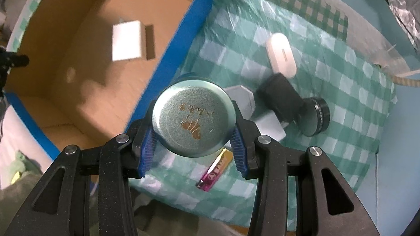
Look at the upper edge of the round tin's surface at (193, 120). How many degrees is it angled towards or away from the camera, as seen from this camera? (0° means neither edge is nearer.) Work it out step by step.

Normal (right, down, forward): [0.06, 0.10, -0.99]
Result: 7° towards

